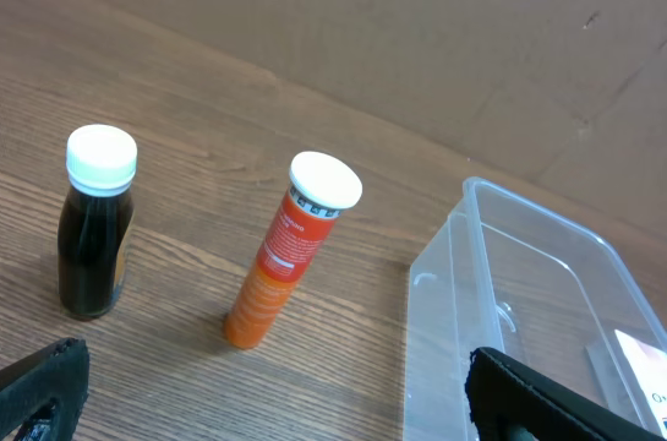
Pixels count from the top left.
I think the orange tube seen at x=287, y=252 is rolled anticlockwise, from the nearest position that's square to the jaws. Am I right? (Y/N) N
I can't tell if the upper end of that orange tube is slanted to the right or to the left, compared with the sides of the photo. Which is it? Right
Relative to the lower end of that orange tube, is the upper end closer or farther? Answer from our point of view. Closer
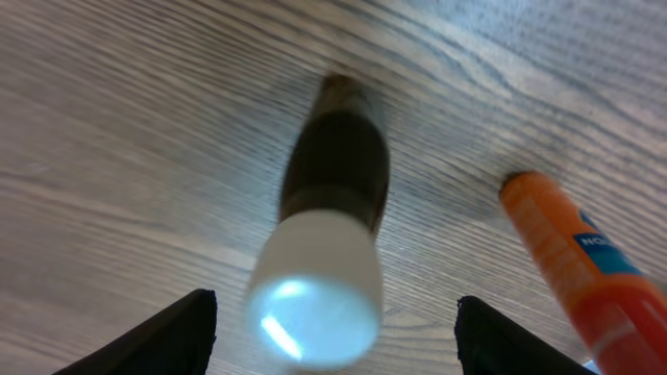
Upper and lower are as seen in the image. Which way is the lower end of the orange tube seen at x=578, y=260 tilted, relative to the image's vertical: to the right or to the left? Right
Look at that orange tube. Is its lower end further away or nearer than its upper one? Nearer
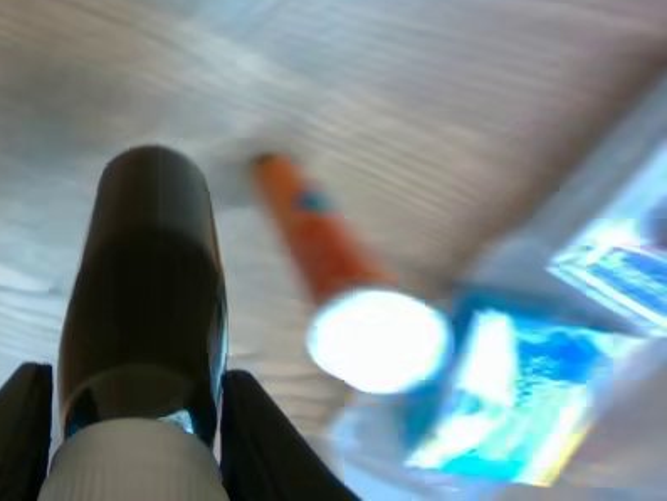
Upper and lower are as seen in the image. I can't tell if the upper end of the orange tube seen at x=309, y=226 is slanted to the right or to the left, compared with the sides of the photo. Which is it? Left
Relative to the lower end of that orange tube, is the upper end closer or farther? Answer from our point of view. Farther
